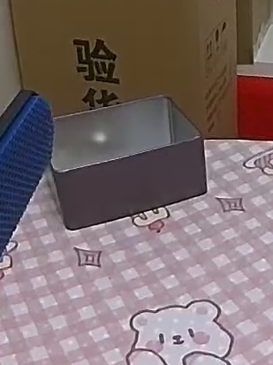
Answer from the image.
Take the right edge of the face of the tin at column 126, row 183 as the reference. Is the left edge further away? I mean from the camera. No
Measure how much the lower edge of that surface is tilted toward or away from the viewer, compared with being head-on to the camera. 34 deg away
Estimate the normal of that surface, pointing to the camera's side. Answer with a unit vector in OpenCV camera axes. (0.33, 0.53, -0.78)
